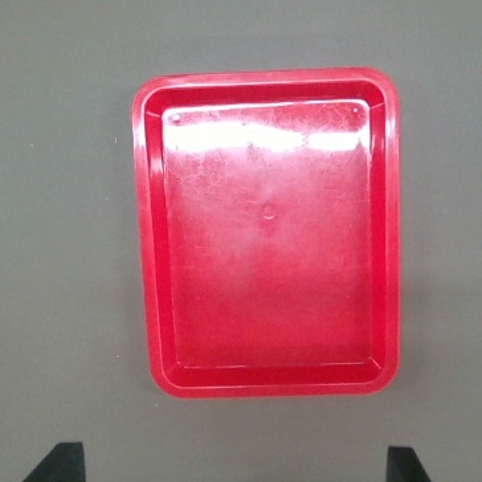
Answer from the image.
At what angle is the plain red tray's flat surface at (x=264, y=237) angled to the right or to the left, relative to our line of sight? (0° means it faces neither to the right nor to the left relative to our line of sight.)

3 degrees to the left

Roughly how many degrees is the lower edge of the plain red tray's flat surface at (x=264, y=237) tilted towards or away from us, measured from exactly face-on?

5 degrees away from us

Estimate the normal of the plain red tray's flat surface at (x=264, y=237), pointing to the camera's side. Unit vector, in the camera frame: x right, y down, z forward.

x=-0.09, y=0.09, z=-0.99

